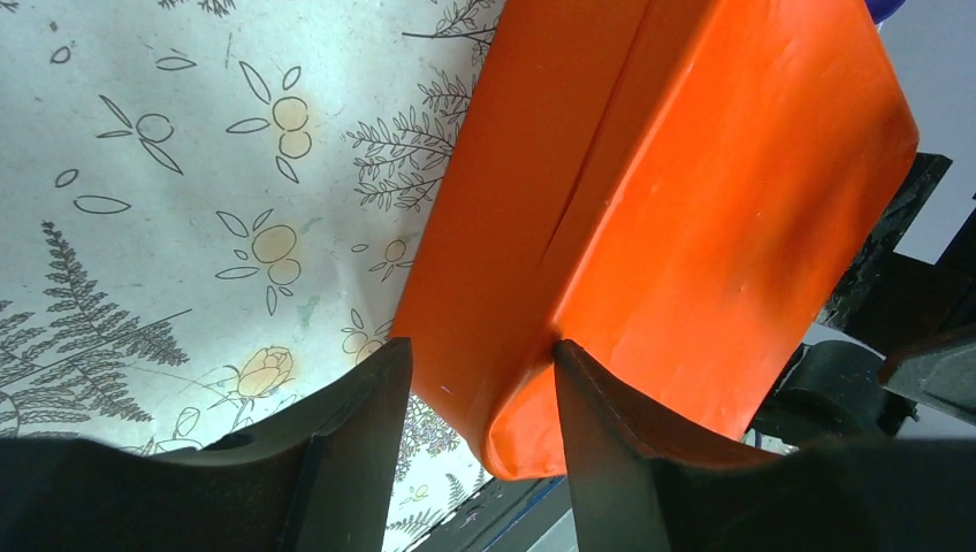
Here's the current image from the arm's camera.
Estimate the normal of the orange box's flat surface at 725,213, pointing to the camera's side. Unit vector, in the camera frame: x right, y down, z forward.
x=0.56, y=0.40, z=-0.73
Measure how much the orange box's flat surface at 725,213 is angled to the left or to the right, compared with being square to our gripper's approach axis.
36 deg right
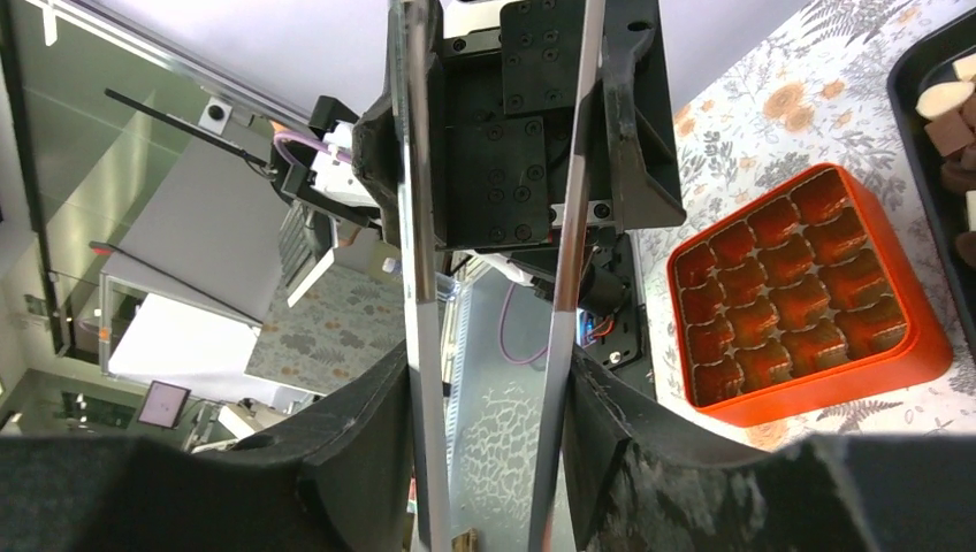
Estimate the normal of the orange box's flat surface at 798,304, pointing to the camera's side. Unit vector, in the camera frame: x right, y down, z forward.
x=-0.81, y=-0.37, z=-0.46
